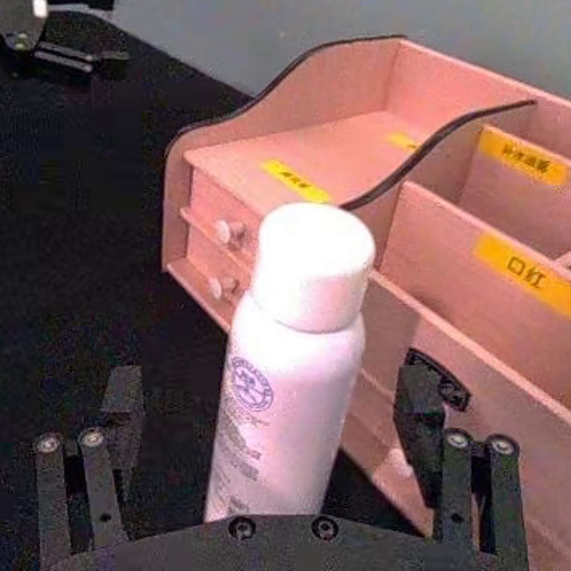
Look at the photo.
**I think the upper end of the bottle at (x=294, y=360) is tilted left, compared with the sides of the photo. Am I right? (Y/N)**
N

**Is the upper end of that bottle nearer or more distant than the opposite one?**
nearer

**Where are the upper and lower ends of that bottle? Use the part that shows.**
(x=325, y=205) and (x=258, y=535)

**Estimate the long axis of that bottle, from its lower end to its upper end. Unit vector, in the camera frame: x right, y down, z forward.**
(0.16, -0.84, -0.52)

